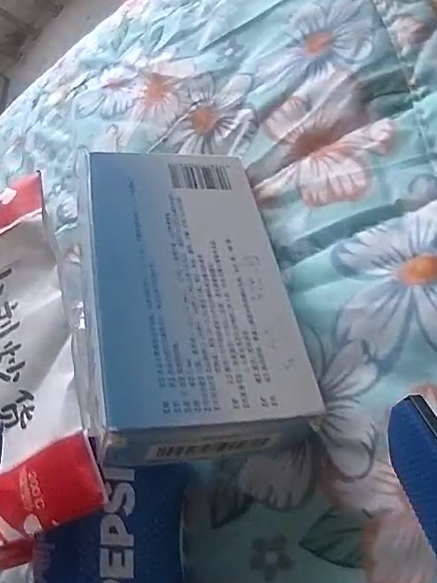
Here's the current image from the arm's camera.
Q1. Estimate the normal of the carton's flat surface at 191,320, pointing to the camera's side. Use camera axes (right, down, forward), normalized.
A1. (0.26, -0.62, -0.74)

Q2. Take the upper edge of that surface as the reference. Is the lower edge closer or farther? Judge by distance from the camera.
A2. Closer.

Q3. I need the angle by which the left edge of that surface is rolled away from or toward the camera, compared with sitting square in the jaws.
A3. 13° toward the camera.

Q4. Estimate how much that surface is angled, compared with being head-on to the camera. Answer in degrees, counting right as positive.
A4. 16

